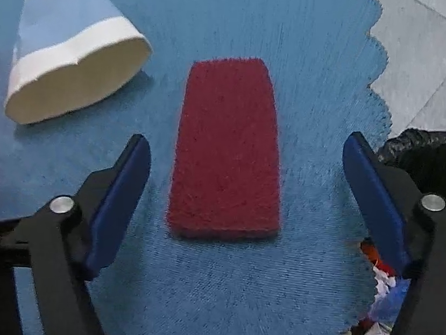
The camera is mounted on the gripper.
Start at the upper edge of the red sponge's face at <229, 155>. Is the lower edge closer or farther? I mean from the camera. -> closer
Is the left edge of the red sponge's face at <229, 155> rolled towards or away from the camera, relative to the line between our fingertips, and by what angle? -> 4° away
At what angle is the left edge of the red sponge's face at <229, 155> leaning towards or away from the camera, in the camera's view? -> 7° away
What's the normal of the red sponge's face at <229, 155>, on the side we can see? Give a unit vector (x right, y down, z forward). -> x=-0.13, y=-0.42, z=-0.90
